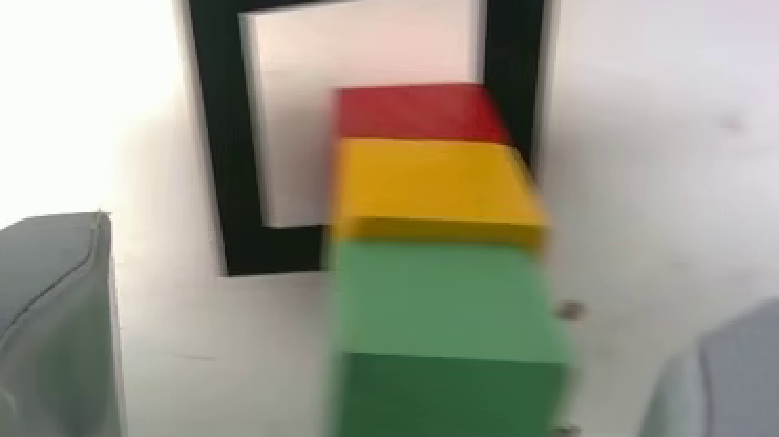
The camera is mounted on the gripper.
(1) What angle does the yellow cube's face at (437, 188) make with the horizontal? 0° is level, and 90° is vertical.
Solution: 87°
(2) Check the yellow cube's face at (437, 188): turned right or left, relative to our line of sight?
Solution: right
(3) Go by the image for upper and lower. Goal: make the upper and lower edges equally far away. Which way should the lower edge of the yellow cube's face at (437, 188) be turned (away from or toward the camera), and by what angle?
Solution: turn it 65° away from the camera
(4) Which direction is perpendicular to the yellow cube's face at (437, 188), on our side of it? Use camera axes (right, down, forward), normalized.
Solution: [0.08, -0.89, -0.45]
